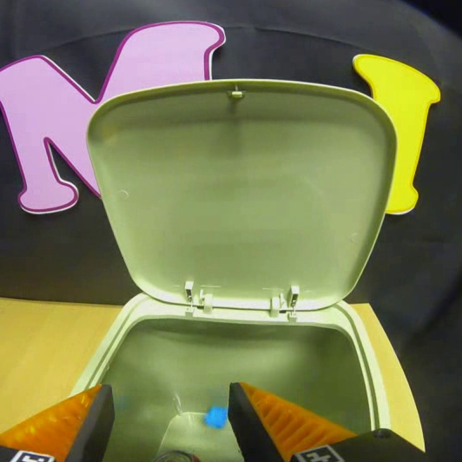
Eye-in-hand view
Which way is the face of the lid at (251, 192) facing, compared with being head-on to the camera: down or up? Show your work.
Normal (right, down, forward): x=-0.07, y=0.52, z=-0.85
Result: Down
